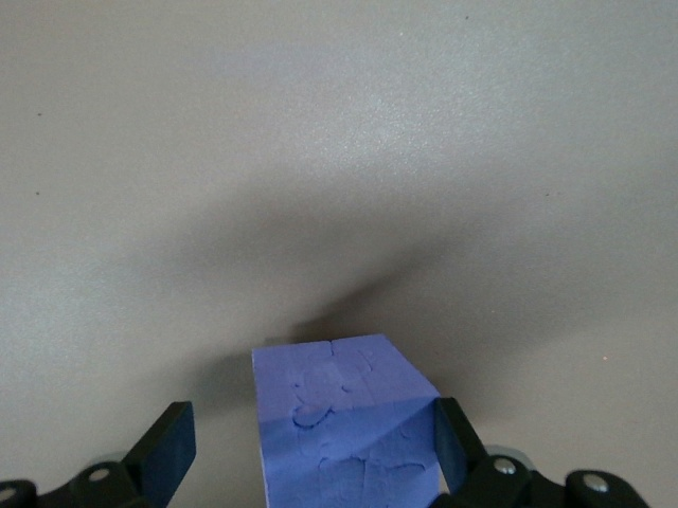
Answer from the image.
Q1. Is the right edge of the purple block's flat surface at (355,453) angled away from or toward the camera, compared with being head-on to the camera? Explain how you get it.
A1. Normal (right, down, forward): [0.20, 0.05, -0.98]
Result: Away from the camera.

